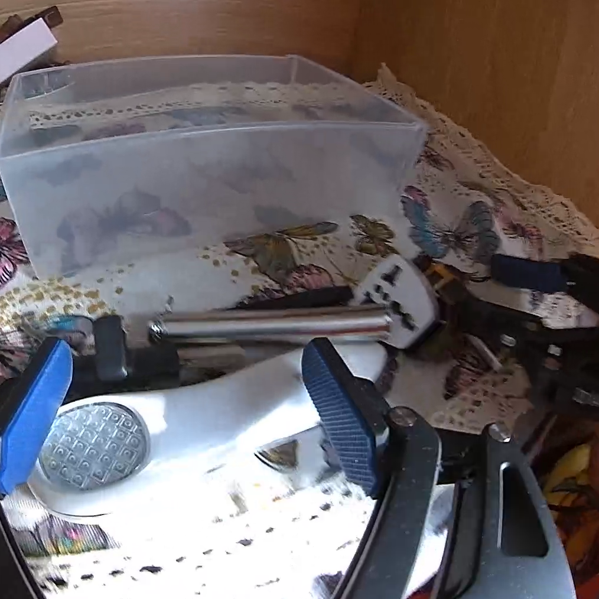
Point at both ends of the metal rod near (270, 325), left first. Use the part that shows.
(148, 325) and (391, 319)

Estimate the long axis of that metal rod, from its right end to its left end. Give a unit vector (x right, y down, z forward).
(-0.99, 0.03, -0.11)

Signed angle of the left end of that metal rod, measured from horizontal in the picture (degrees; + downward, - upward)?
1

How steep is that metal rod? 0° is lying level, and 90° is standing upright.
11 degrees

